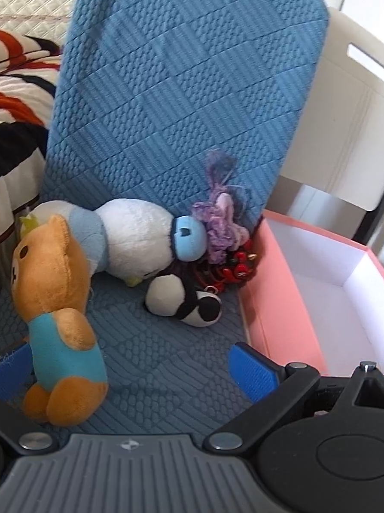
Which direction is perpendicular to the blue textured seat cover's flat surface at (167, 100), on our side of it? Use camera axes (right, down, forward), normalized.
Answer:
x=0.09, y=0.54, z=-0.83
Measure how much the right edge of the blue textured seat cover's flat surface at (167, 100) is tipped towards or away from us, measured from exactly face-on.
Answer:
2° away.
